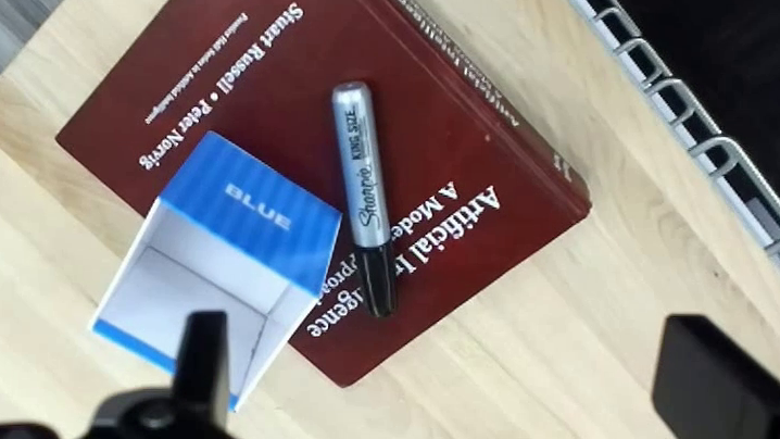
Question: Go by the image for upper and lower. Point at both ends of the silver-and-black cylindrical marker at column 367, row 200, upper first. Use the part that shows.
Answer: column 350, row 81 and column 383, row 316

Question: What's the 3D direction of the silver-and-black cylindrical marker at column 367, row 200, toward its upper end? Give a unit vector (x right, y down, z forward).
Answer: x=-0.11, y=-0.89, z=-0.43

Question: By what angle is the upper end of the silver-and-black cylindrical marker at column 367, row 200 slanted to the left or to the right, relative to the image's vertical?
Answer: left by 8°

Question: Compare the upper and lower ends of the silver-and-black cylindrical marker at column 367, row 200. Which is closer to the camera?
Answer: upper

